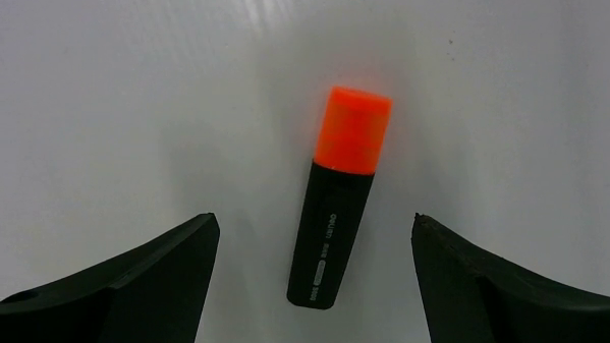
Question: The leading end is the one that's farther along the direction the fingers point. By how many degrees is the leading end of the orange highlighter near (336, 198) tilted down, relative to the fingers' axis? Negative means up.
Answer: -60

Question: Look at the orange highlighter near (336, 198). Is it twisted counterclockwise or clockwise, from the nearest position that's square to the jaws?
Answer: clockwise

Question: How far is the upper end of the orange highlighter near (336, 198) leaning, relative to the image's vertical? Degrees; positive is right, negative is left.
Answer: 14

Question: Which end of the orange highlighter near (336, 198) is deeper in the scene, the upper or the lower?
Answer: lower

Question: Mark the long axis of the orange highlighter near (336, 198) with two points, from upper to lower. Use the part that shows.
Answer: (363, 91) and (308, 308)

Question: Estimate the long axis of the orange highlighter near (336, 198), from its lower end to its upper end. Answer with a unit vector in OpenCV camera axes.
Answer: (0.20, -0.92, -0.33)

